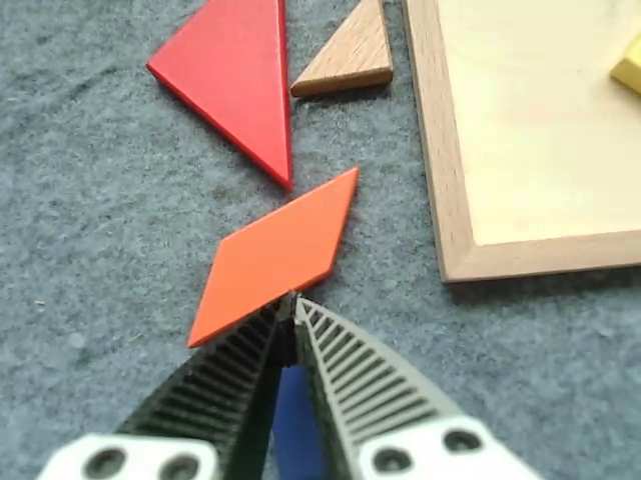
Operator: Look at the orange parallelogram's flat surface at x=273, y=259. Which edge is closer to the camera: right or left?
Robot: The right edge.
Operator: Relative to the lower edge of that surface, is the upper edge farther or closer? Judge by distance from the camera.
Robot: Farther.
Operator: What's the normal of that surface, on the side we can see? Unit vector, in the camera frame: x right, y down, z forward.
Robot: [-0.11, -0.22, -0.97]
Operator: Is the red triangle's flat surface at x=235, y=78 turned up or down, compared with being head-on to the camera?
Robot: Up.
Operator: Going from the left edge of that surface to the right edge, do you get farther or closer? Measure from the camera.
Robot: Closer.
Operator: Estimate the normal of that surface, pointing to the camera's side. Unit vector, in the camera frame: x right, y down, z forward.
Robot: [-0.09, -0.22, -0.97]
